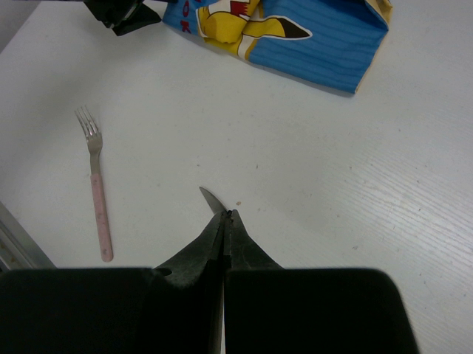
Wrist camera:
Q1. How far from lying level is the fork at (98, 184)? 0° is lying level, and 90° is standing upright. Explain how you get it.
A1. Ends: upper (89, 106); lower (106, 262)
Axis, lower to upper (right, down, forward): (-0.26, -0.91, 0.33)
Up: (-0.27, -0.24, -0.93)
Result: 1°.

